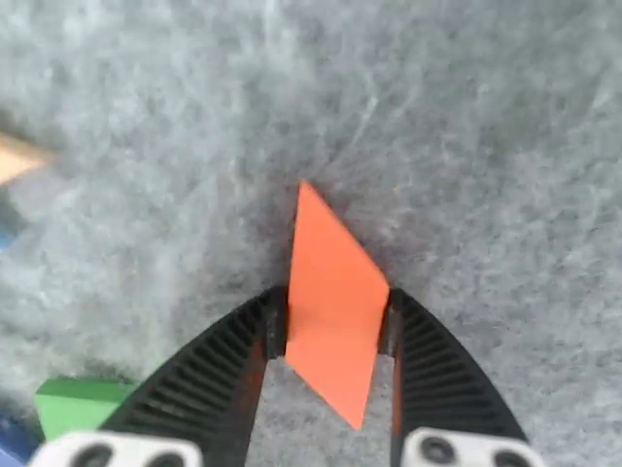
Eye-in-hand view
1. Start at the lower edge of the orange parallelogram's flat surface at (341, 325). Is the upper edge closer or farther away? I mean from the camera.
Closer.
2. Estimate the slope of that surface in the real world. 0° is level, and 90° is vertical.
7°.
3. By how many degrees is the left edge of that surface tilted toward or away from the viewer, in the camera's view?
Away by 5°.
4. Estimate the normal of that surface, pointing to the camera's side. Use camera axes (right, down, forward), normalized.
x=-0.14, y=0.34, z=-0.93
